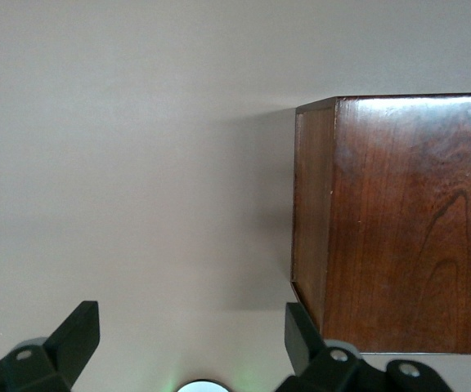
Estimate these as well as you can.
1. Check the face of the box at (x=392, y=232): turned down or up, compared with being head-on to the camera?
down
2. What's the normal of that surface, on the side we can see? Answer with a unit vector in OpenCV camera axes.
x=0.03, y=0.20, z=-0.98
